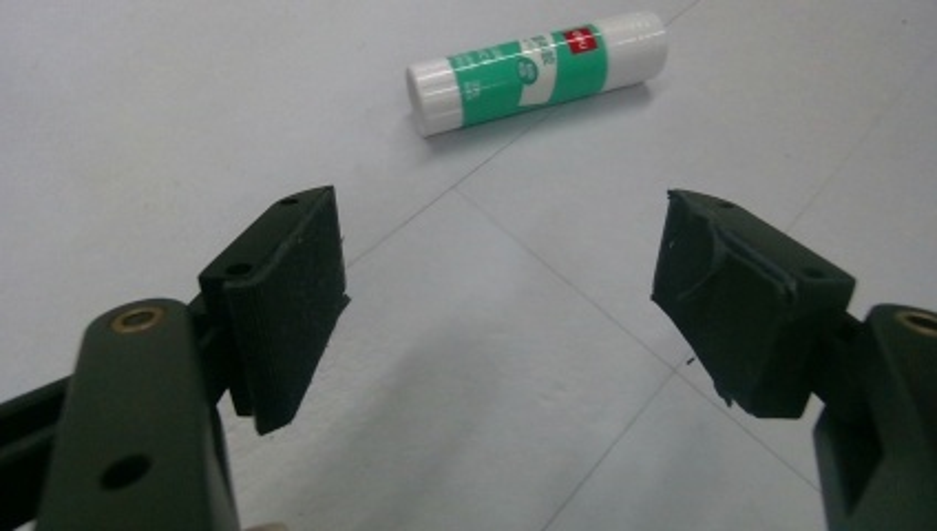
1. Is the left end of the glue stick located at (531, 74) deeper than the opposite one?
no
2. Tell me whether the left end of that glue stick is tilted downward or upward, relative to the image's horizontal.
downward
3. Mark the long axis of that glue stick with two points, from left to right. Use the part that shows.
(410, 104) and (665, 41)
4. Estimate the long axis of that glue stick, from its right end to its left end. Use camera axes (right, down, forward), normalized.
x=-0.95, y=0.29, z=-0.14
